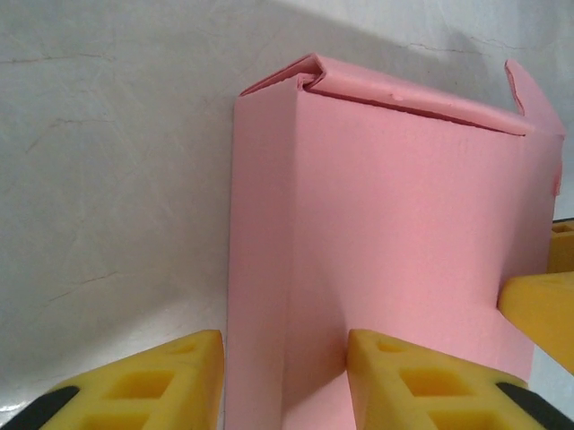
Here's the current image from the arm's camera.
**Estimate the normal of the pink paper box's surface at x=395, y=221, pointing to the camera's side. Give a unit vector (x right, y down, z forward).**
[0.54, 0.11, -0.83]

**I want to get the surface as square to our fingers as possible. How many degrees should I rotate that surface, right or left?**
Turn it left by 33°.

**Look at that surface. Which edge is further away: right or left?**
Right.

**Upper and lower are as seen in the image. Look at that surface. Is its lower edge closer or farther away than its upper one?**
Farther away.

